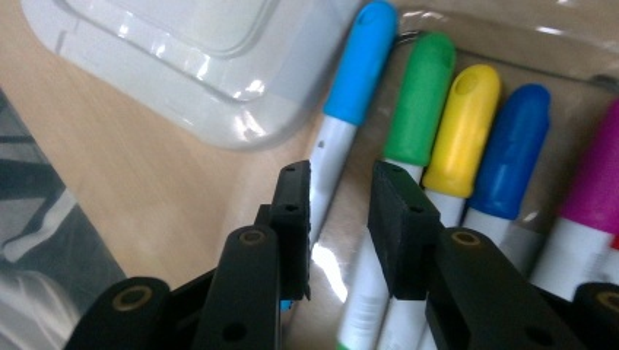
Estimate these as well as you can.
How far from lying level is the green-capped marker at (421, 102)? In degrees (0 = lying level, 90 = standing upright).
2°
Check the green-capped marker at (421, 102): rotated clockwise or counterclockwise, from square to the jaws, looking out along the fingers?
Clockwise
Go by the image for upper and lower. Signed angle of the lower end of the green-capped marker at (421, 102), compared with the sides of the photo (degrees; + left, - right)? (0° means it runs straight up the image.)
15
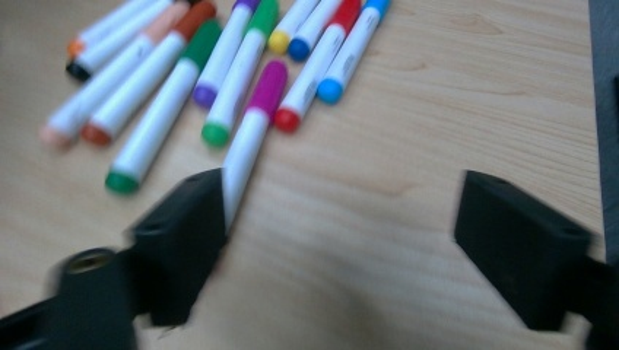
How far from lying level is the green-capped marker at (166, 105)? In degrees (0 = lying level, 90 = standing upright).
2°
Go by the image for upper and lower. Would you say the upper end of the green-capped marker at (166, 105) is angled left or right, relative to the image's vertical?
Right
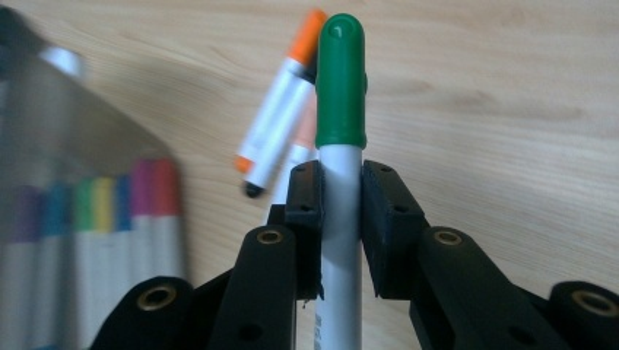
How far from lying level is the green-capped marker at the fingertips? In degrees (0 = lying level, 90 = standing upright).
18°
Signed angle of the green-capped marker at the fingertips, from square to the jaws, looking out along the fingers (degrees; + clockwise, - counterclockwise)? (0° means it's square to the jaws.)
0
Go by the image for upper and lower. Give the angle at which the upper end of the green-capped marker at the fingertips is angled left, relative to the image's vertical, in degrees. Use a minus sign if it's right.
0
